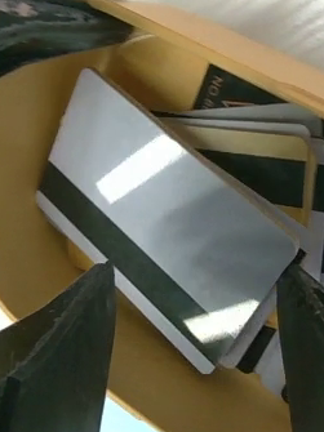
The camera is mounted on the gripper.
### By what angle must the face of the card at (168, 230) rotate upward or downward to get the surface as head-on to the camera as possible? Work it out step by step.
Normal (right, down, forward): x=-0.51, y=0.16, z=-0.85
Result: Turn it 12 degrees up.

